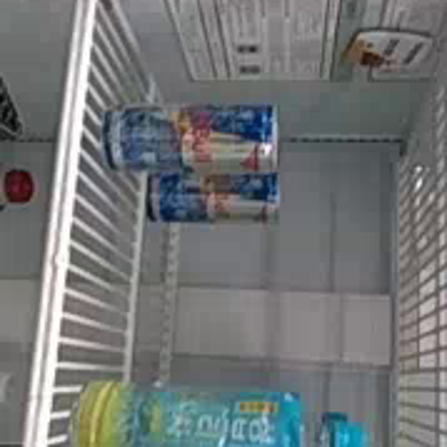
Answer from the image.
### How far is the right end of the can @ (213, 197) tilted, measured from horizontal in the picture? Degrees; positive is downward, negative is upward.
1

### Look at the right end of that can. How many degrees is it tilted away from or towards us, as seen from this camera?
9 degrees towards us.

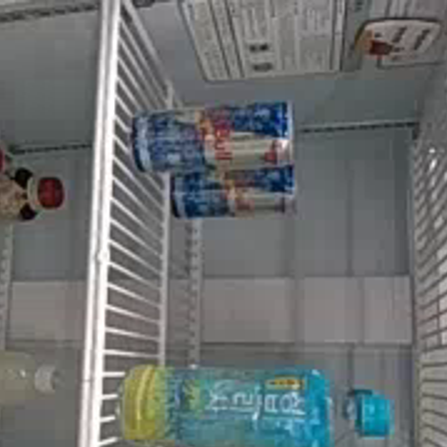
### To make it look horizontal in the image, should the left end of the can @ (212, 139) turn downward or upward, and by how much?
Turn it 3 degrees upward.

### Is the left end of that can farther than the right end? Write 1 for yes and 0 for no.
1

